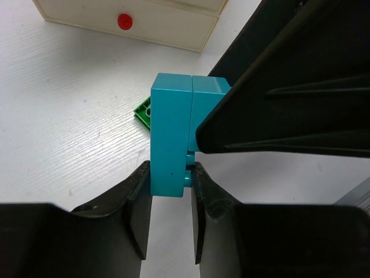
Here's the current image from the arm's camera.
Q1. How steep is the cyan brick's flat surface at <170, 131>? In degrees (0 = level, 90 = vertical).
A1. 41°

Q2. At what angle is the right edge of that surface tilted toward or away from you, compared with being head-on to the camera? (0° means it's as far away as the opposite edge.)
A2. Toward me by 5°

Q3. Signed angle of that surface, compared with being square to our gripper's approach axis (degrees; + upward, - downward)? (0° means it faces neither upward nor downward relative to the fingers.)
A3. 21

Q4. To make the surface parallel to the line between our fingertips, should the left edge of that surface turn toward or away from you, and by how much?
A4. Turn it toward me by 2°

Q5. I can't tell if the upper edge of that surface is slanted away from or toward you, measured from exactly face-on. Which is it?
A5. Toward me

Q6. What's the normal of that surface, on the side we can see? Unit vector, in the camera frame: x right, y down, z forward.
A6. [-0.02, 0.48, -0.88]

